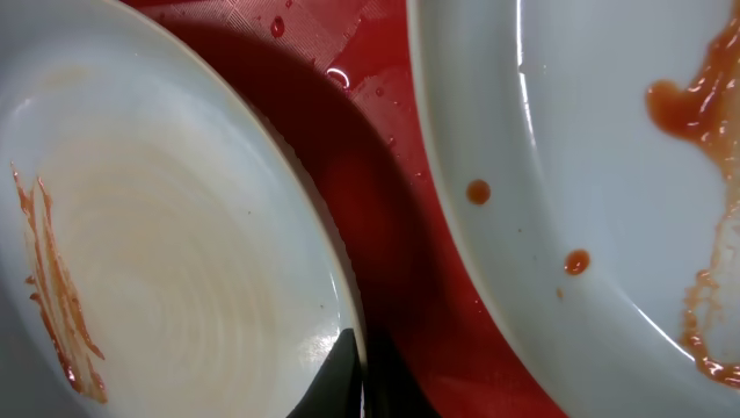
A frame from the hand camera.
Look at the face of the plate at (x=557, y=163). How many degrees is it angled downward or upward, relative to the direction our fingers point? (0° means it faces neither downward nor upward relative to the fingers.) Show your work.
Normal (right, down, forward): (-0.32, 0.20, -0.93)
Fingers: (0.00, -0.42, 0.91)
Result: upward by 12°
